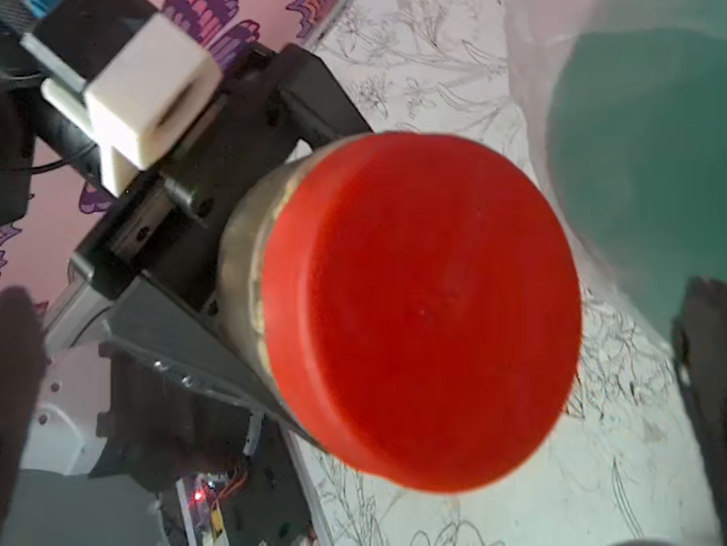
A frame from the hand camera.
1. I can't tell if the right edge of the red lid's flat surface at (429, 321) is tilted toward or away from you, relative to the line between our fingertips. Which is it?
away
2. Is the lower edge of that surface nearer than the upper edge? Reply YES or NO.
NO
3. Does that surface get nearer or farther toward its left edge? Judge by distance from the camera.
nearer
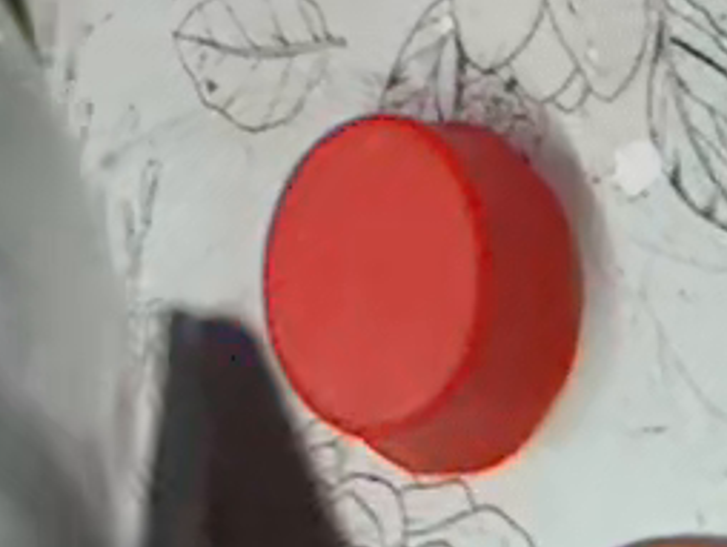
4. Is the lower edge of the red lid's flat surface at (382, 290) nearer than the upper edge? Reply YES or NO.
YES
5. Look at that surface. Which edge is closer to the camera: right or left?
right
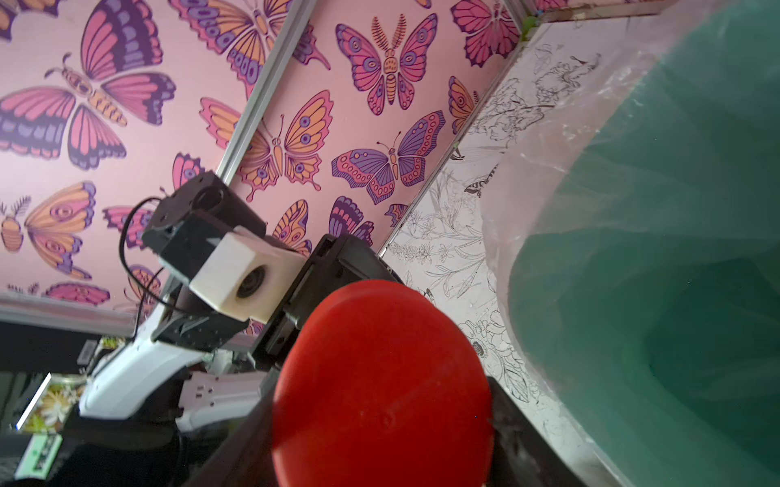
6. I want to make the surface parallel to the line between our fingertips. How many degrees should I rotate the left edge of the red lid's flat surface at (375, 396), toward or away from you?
turn it away from me by 4 degrees
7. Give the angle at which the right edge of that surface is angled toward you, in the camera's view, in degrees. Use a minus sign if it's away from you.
-3
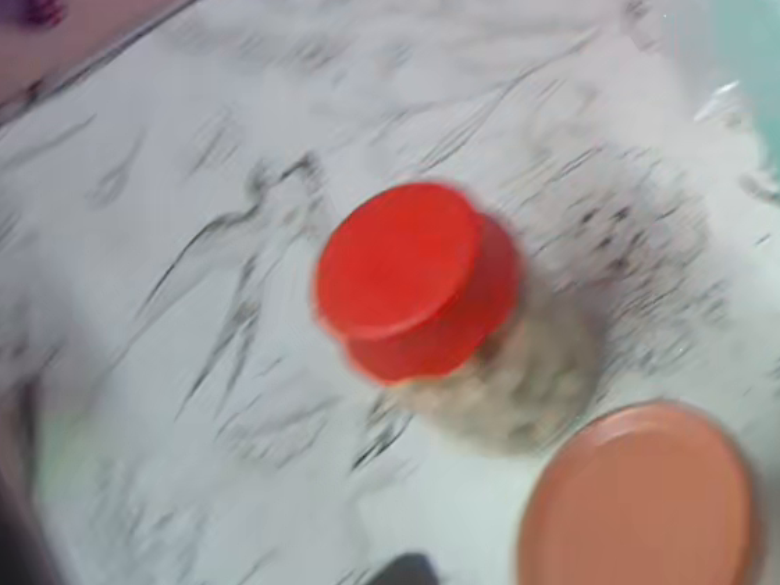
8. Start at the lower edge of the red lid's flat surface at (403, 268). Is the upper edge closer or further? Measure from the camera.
further
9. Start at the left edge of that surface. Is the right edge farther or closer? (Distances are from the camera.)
closer
